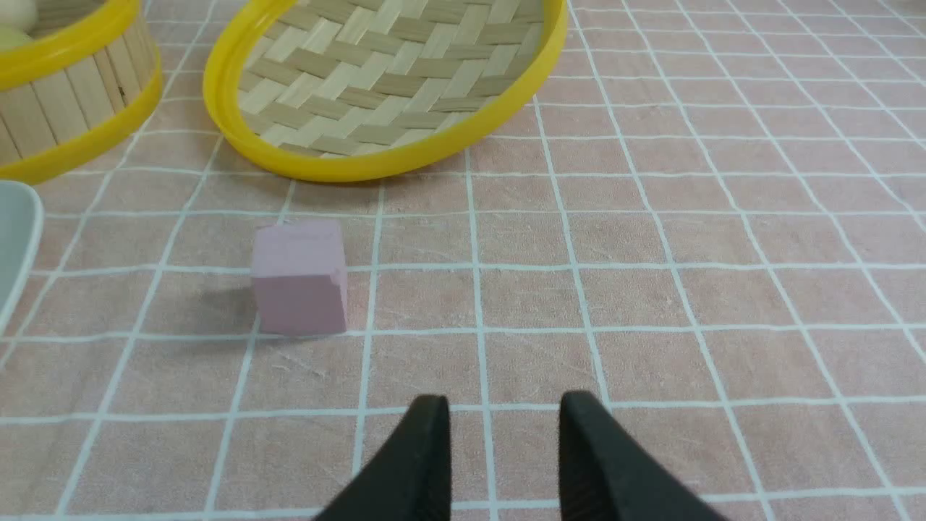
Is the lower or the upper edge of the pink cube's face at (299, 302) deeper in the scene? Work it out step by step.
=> Normal (right, down, forward): x=0.02, y=0.70, z=-0.71
Result: lower
